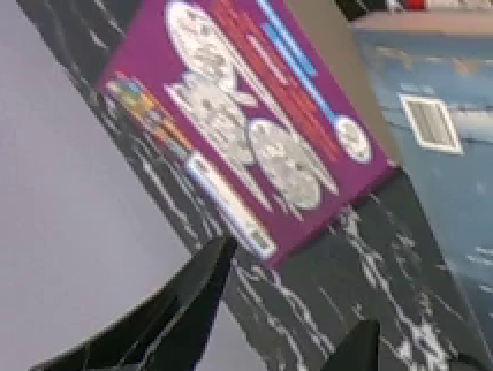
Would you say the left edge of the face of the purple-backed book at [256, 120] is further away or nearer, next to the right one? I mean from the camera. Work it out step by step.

Normal (right, down, forward): [-0.73, 0.51, -0.45]
Result: Further away.

